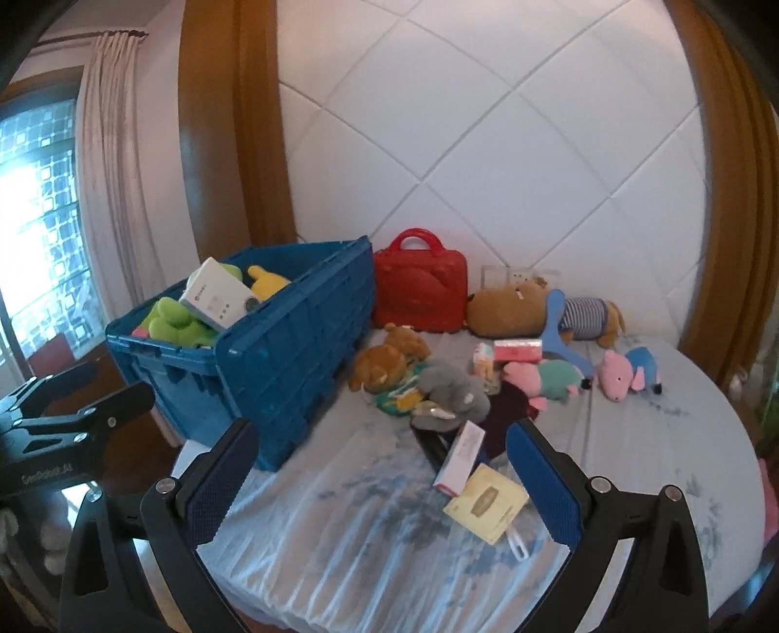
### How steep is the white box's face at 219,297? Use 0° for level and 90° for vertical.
74°

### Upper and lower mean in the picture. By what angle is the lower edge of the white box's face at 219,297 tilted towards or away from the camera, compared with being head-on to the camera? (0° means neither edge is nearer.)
towards by 9°

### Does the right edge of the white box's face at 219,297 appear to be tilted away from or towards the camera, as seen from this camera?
away

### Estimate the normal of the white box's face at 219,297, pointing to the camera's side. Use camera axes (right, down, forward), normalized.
x=0.80, y=-0.10, z=-0.59

